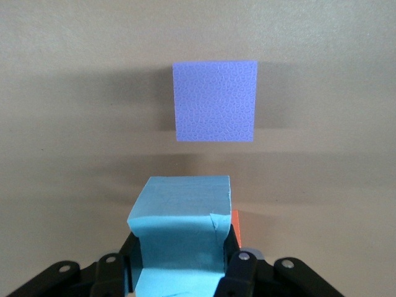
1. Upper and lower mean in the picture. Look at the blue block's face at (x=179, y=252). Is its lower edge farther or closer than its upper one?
farther
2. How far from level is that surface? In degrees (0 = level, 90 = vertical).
9°
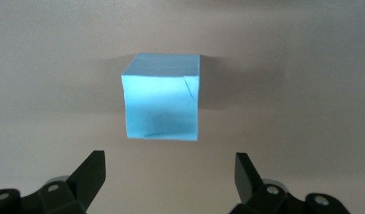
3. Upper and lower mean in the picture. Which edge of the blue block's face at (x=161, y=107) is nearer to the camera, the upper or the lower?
upper
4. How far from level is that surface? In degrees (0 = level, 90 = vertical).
3°
